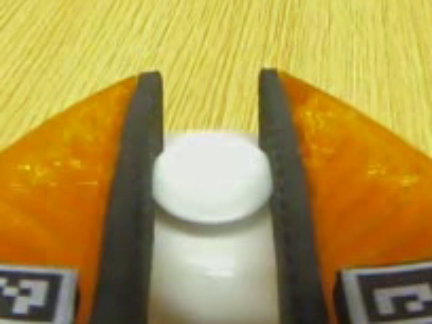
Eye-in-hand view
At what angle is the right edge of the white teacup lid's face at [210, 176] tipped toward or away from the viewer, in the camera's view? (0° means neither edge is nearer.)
1 degree away
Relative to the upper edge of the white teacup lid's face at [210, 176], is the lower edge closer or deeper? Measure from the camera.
closer
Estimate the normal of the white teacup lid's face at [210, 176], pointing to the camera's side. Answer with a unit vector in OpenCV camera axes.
[0.03, -0.58, -0.81]
